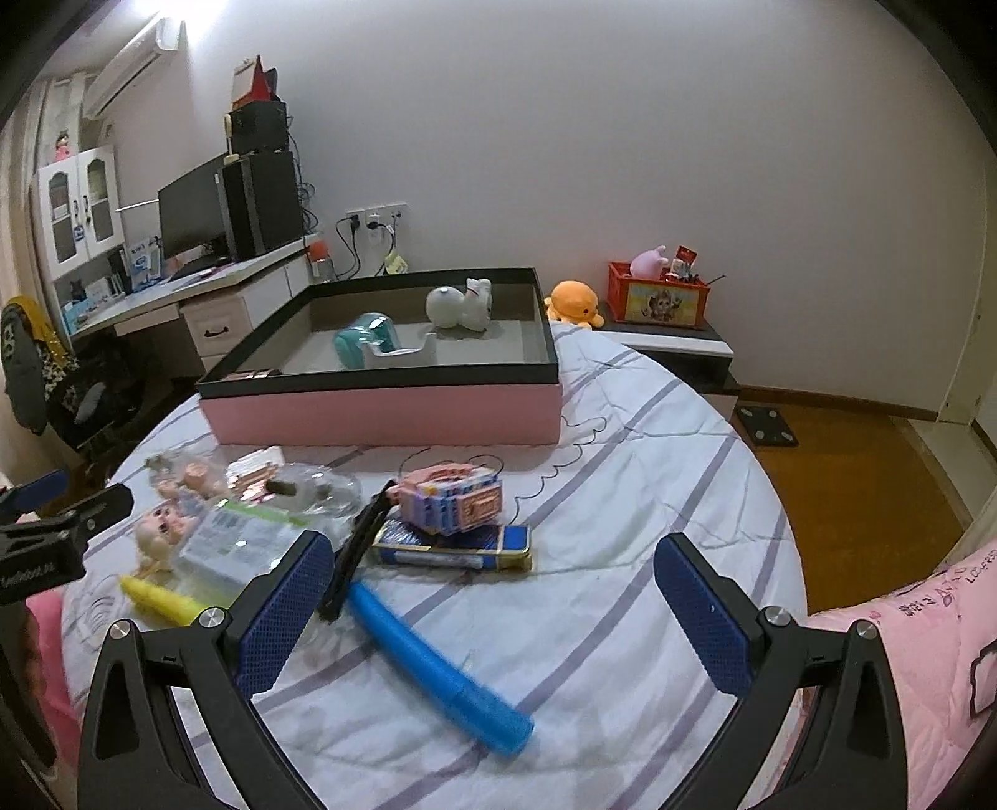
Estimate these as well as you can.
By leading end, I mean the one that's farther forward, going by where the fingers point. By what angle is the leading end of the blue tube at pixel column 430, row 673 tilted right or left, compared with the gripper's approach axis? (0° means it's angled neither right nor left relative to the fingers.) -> 50 degrees left
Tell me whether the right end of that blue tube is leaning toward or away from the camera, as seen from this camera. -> toward the camera
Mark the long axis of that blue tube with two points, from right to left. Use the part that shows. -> column 524, row 747 and column 346, row 588
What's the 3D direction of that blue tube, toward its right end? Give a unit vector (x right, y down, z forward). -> [0.76, 0.33, -0.56]
